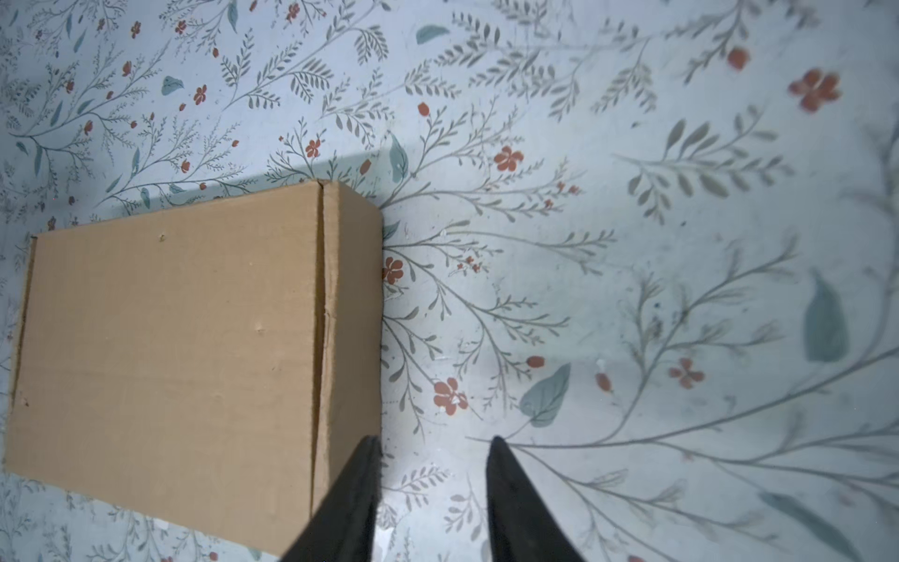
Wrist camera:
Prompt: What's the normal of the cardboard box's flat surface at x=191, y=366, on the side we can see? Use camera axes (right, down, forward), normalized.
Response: (-0.29, -0.09, -0.95)

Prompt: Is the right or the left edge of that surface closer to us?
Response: The right edge.

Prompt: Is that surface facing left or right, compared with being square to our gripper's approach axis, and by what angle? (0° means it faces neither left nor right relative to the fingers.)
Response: Left by 24 degrees.

